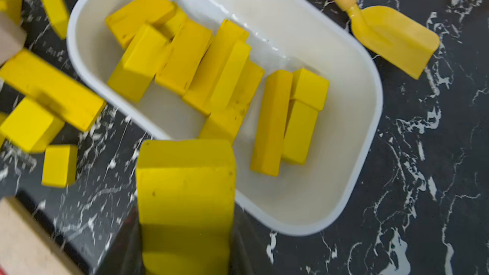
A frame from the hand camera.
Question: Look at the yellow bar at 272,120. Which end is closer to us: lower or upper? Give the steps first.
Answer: Ends: upper 281,69; lower 264,174
Axis, lower to upper (right, down, forward): (0.22, -0.96, 0.15)
Result: Lower

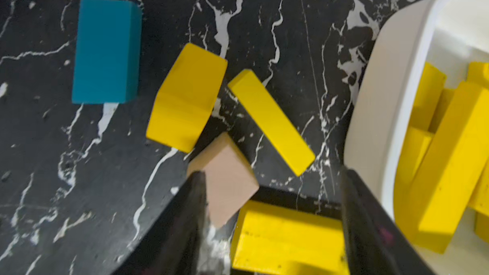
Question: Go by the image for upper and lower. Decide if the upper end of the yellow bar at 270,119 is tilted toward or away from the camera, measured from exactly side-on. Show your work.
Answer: Ends: upper 237,75; lower 307,168
Axis, lower to upper (right, down, forward): (-0.63, -0.73, -0.26)
Result: Toward

